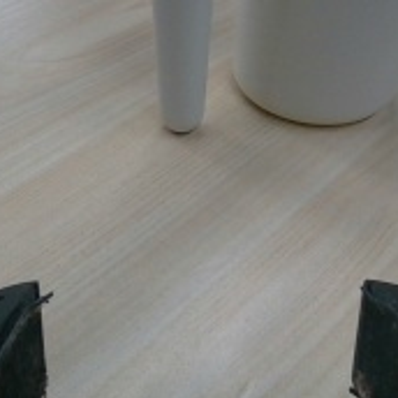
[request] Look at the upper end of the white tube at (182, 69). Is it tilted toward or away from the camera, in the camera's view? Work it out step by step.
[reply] Ends: upper (183, 1); lower (181, 133)
Axis, lower to upper (right, down, forward): [0.04, -0.66, -0.75]
Result: toward
